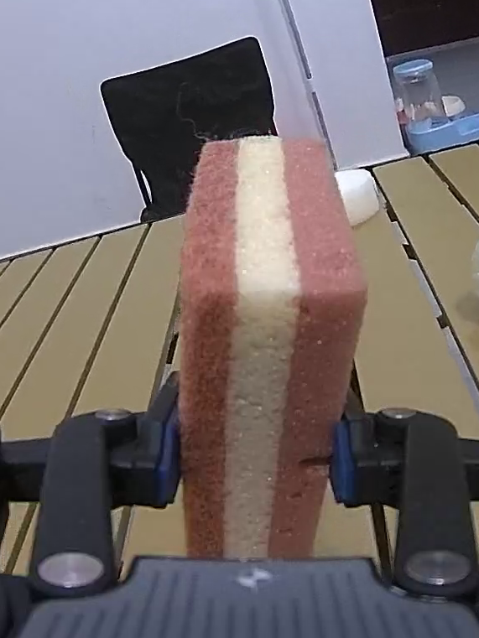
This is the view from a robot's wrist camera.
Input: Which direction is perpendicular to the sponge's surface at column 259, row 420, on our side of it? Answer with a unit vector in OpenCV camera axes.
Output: x=-0.01, y=0.58, z=-0.81
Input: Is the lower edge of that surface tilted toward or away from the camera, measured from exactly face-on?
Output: away
